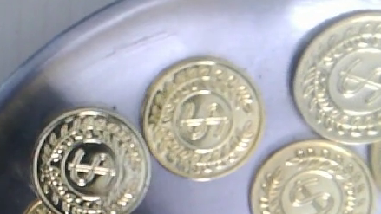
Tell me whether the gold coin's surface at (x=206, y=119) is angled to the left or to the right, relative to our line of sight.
Right

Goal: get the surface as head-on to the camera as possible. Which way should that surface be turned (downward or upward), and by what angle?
Turn it up by 1 degree

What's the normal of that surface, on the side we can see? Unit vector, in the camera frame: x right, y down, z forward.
[0.17, 0.00, -0.99]

